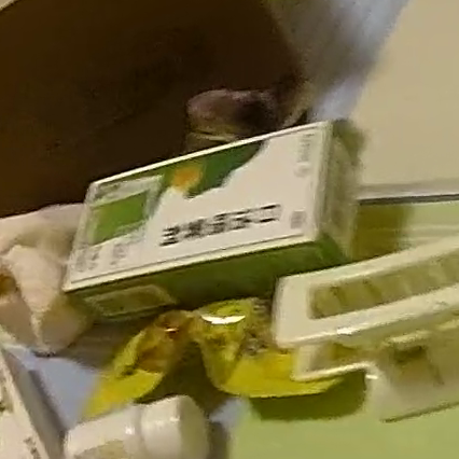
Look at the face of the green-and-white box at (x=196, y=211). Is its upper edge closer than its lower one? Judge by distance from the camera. no
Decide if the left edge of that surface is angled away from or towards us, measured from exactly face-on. away
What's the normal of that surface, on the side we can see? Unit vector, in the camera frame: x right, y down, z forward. [-0.50, -0.52, -0.69]
